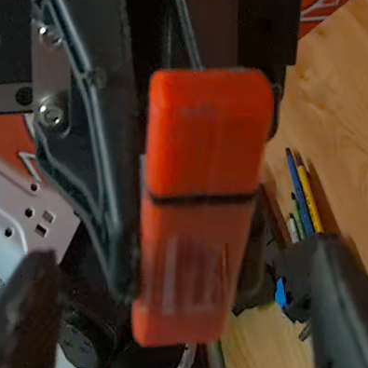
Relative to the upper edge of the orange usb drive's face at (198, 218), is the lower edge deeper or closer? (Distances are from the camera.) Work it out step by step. Normal (right, down, forward): x=0.14, y=0.65, z=-0.75
Result: Deeper
